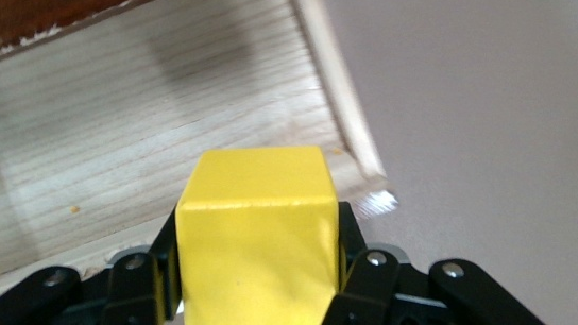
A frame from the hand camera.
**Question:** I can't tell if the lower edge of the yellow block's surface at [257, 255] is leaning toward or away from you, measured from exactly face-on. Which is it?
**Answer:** away

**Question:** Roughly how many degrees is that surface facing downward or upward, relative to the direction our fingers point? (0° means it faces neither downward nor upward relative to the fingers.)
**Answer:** 1° down

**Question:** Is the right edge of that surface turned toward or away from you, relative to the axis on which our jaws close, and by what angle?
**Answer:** 2° away

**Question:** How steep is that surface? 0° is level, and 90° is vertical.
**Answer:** 12°

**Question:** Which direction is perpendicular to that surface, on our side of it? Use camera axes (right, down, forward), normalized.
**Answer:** (0.04, 0.35, -0.94)

